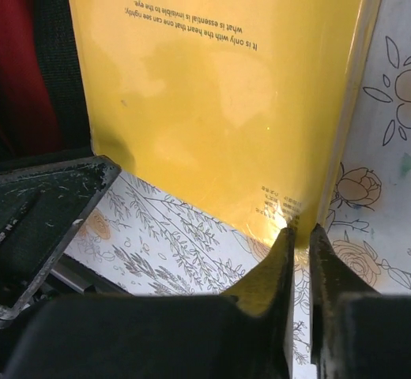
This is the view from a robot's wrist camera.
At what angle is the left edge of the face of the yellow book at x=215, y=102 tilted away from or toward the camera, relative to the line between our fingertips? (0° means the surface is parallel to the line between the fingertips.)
Away by 28 degrees.
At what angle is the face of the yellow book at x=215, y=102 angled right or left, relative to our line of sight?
Left by 42 degrees.
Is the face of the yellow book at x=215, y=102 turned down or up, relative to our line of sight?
Down.
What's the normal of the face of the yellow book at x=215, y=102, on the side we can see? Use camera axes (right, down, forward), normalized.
[-0.67, 0.37, -0.64]
